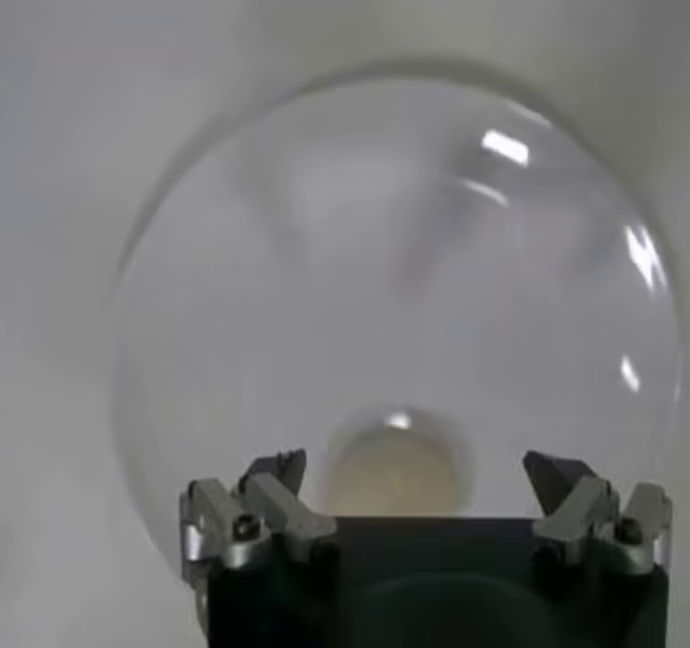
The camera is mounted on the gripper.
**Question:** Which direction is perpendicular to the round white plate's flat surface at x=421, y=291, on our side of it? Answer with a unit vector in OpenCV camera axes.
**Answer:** (0.07, 0.12, -0.99)

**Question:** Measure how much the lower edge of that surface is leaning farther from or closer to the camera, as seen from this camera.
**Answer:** Farther by 4 degrees.

